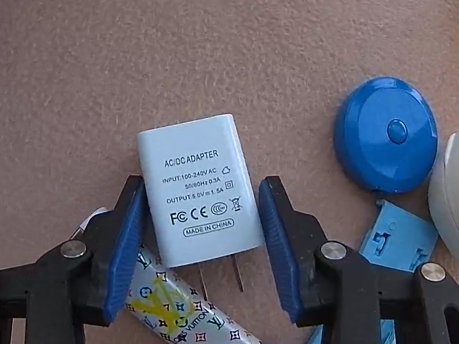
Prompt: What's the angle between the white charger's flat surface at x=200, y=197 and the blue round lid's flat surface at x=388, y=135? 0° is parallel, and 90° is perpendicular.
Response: 5 deg

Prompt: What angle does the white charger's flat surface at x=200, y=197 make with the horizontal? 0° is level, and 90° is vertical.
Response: 4 deg

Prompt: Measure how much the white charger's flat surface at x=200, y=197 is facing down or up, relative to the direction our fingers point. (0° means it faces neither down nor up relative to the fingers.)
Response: 36 deg up

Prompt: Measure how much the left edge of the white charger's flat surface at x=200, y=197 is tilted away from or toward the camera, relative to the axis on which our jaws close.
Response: 0 deg

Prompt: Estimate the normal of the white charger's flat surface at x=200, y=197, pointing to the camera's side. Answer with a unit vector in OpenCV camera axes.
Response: [0.07, -0.16, -0.98]

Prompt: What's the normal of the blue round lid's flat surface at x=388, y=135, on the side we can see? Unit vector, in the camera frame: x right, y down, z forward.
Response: [0.10, -0.07, -0.99]

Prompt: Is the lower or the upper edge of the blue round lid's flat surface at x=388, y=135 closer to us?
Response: the lower edge

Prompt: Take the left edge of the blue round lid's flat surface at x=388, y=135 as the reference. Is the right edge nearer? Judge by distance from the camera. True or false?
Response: false

